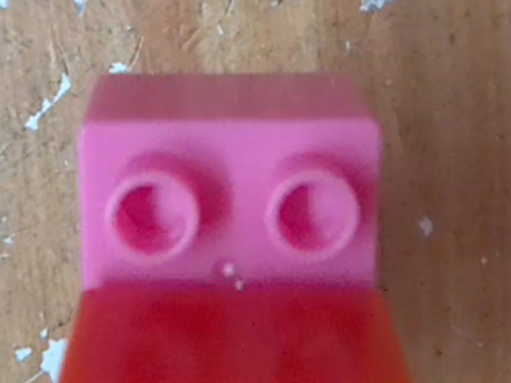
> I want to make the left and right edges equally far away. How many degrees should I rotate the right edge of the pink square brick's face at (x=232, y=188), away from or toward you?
turn it toward me by 1°
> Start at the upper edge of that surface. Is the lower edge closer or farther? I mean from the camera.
farther
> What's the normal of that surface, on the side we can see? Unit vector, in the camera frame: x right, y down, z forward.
[0.05, 0.28, -0.96]
